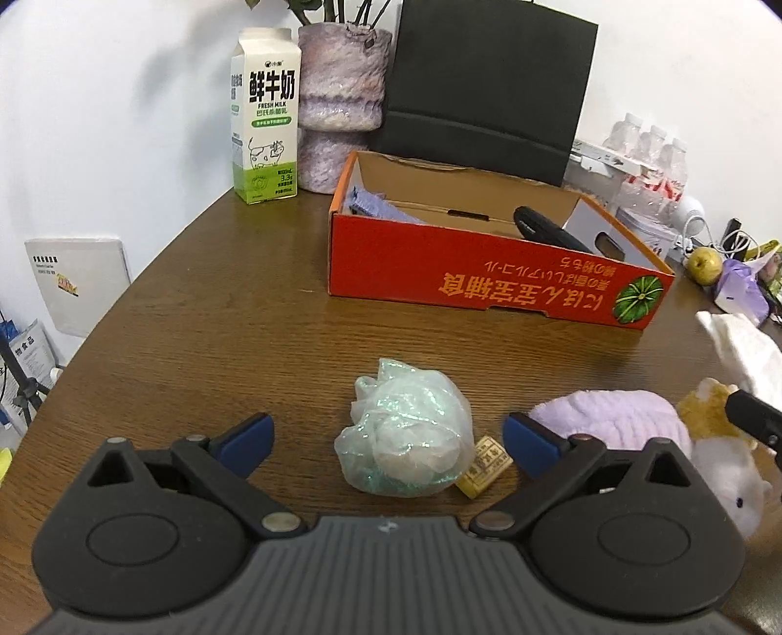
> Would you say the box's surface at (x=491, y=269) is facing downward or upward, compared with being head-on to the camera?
downward
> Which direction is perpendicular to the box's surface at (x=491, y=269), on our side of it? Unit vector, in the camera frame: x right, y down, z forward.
[0.01, 0.65, -0.76]
